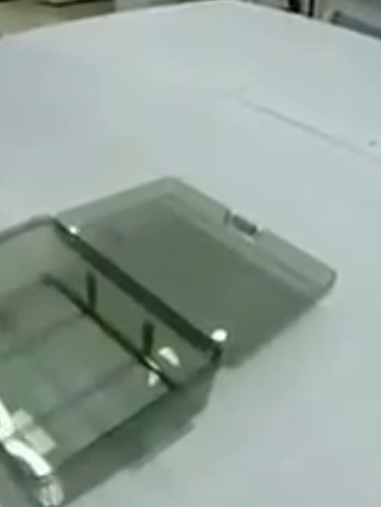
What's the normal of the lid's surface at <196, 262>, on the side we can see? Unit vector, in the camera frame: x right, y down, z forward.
[0.17, -0.80, -0.58]
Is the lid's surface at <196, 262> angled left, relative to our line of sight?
no
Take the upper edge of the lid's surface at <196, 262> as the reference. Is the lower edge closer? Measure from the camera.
yes
